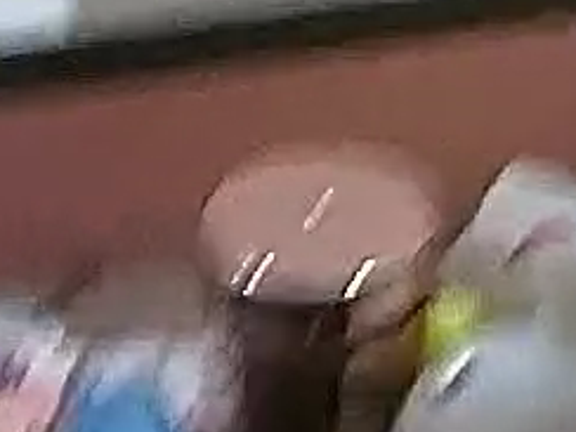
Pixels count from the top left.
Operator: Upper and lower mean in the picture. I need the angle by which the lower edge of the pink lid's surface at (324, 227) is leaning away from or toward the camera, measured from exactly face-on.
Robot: 50 degrees toward the camera
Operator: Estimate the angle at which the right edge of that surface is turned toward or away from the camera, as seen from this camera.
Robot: 7 degrees away from the camera
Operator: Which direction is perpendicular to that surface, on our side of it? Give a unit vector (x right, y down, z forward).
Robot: (0.06, -0.77, -0.63)
